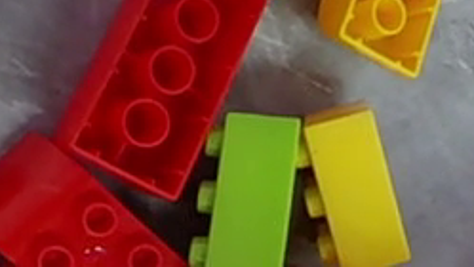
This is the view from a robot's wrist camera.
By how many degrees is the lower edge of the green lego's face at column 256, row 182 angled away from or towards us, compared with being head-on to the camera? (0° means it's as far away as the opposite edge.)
1° towards
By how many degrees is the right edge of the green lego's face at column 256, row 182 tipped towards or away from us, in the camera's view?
4° away
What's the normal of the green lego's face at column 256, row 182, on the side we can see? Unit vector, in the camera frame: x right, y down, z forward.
x=0.05, y=-0.08, z=-1.00
